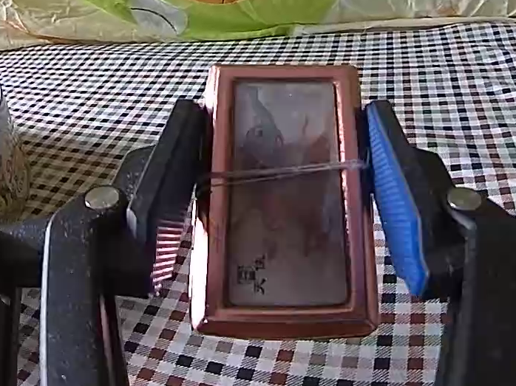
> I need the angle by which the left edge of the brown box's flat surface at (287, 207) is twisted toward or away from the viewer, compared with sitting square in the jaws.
Toward the viewer by 1°
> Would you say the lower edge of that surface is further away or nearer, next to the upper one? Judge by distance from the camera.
Nearer
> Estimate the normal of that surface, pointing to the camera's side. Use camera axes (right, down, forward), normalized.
(-0.03, -0.30, -0.95)
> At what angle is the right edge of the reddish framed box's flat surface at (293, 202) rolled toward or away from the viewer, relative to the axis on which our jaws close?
0°
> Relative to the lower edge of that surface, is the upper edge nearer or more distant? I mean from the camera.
More distant
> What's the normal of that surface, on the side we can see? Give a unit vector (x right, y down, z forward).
(-0.05, -0.30, -0.95)
